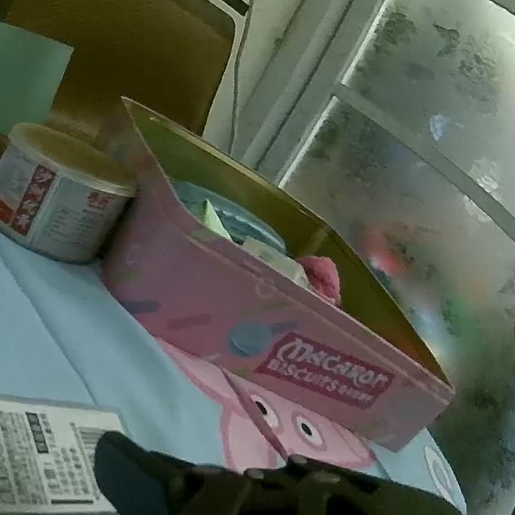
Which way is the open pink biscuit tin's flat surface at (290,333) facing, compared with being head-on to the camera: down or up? down
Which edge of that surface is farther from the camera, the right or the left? right
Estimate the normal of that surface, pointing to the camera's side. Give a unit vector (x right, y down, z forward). [0.30, 0.47, -0.83]
